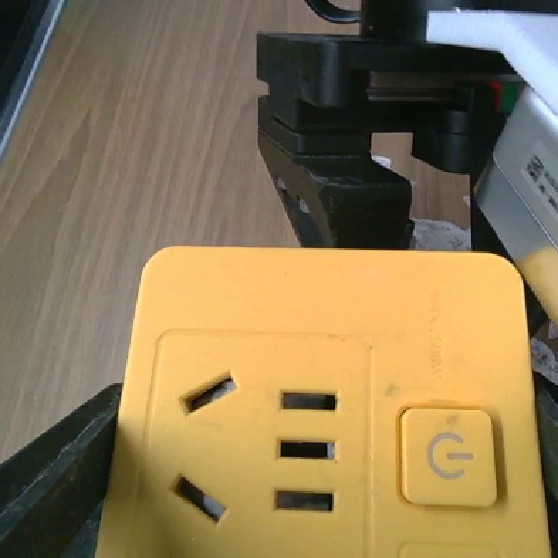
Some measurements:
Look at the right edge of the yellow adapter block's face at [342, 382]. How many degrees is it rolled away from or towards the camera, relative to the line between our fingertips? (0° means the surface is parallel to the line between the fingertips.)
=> 1° towards the camera.
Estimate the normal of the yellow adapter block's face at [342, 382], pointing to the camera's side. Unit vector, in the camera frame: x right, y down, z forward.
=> x=-0.09, y=-0.26, z=-0.96
